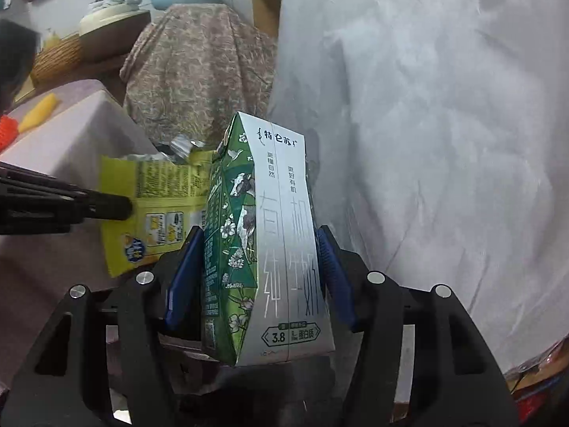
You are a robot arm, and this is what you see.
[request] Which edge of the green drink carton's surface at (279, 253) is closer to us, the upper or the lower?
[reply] The lower edge
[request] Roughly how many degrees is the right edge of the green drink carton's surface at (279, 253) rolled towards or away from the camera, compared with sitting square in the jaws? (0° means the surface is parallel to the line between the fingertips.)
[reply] Away from the camera by 26 degrees
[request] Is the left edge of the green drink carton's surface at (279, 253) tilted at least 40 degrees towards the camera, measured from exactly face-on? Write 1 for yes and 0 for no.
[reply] 0
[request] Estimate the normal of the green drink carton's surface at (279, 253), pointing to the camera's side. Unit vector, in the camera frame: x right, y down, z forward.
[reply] (0.52, -0.37, -0.77)
